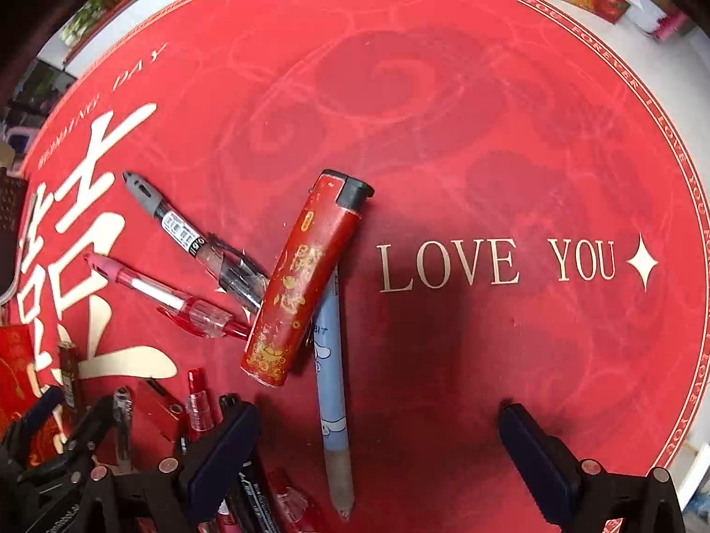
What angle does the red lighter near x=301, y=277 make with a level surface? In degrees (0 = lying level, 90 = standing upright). 4 deg
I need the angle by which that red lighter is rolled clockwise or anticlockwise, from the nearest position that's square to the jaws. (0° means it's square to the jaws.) Clockwise by 27 deg
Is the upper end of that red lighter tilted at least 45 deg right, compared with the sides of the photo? No
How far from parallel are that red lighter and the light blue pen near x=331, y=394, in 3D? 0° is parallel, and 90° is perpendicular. 28 deg
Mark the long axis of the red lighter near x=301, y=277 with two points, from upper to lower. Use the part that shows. x=352, y=176 and x=257, y=381
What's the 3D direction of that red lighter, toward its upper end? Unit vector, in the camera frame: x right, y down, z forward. (0.45, -0.89, -0.05)
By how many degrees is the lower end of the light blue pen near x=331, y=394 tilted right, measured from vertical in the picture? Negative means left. 4
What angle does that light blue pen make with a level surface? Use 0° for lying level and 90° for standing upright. 2 deg
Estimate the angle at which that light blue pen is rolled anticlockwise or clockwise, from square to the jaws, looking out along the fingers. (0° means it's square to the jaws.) Anticlockwise by 1 deg
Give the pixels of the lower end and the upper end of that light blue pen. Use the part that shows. x=343, y=519 and x=326, y=267
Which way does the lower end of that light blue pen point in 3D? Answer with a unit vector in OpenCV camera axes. (0.02, 1.00, -0.06)
